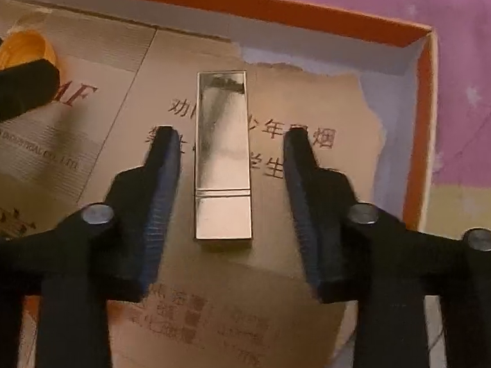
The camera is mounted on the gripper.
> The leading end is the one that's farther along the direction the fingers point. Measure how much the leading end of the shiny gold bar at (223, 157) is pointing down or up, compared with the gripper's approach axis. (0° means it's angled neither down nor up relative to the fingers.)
Up by 40°.
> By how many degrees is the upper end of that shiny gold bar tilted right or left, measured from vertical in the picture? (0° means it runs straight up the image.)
Left by 1°.
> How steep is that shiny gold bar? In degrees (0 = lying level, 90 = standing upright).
1°.
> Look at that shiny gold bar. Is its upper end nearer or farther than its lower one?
Farther.
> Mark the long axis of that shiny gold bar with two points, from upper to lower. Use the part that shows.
(222, 71) and (224, 242)
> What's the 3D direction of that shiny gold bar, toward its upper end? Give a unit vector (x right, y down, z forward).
x=-0.04, y=-0.97, z=0.23
